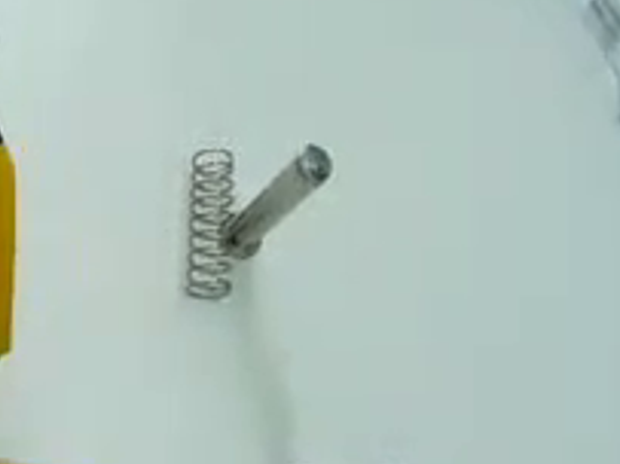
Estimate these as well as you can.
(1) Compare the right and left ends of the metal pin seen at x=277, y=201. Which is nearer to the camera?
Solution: right
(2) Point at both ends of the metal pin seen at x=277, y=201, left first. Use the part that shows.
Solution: x=225, y=249 and x=326, y=152
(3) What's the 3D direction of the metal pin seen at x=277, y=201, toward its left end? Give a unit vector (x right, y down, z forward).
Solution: [-0.50, 0.37, 0.78]
